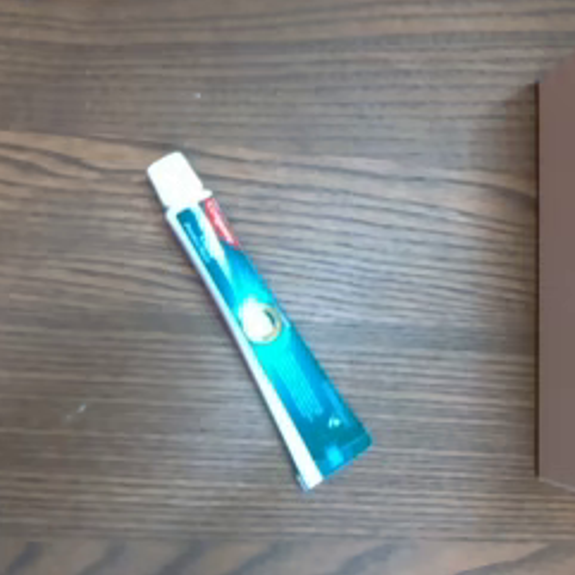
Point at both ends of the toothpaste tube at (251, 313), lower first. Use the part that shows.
(342, 469) and (161, 158)

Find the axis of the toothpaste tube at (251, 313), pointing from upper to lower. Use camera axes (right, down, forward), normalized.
(0.50, 0.86, 0.09)

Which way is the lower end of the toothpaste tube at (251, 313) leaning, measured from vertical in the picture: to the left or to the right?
right

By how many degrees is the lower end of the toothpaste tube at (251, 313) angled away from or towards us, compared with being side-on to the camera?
6° away

